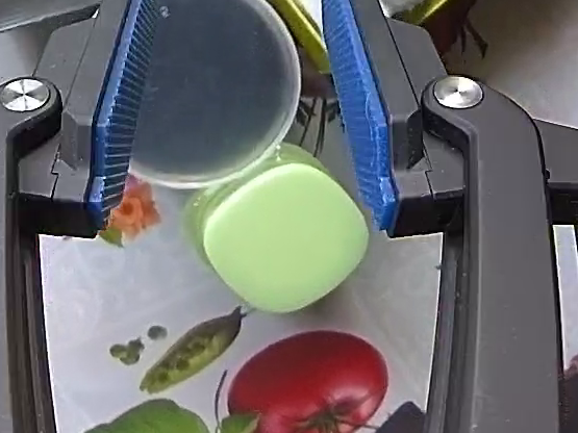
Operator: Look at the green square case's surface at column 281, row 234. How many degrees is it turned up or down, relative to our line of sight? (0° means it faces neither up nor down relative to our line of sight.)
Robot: 12 degrees down
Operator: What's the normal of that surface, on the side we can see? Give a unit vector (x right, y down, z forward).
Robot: [0.19, 0.18, -0.96]
